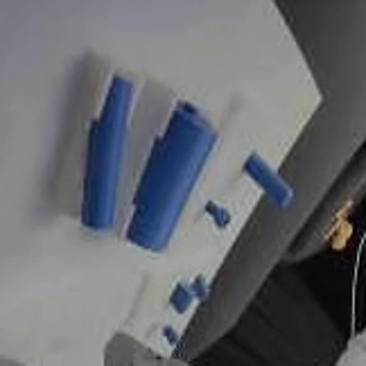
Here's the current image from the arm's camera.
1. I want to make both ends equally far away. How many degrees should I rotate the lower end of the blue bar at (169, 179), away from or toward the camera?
turn it toward the camera by 18°
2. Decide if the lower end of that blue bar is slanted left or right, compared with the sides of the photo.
left
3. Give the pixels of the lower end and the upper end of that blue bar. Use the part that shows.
(141, 246) and (200, 111)
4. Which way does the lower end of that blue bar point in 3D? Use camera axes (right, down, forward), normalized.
(-0.47, 0.84, 0.29)
